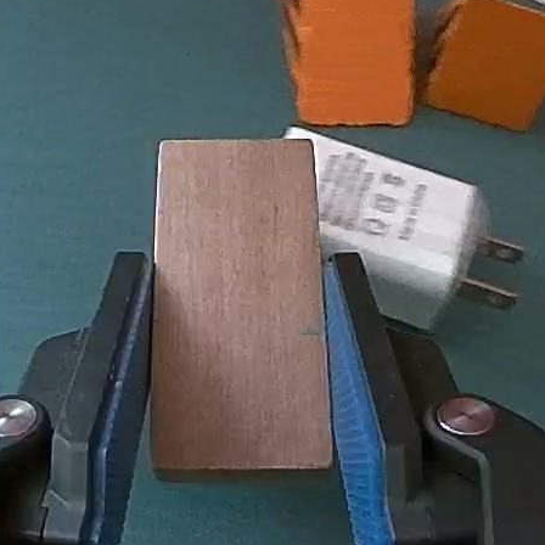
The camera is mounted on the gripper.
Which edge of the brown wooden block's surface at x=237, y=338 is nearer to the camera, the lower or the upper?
lower
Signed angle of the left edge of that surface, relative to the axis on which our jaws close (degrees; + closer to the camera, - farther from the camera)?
1
